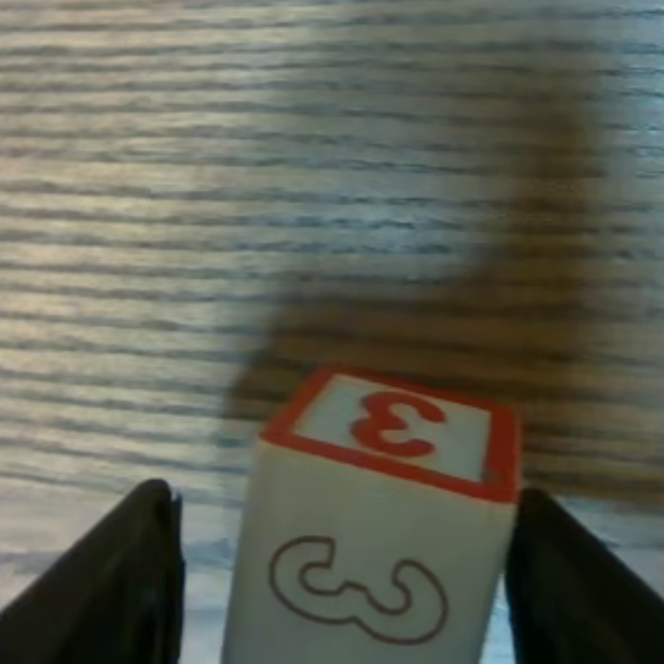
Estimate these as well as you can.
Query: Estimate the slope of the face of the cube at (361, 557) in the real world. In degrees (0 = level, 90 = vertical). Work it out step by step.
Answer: Normal (right, down, forward): [-0.14, 0.15, -0.98]
Up: [-0.24, 0.24, -0.94]
Result: 8 degrees
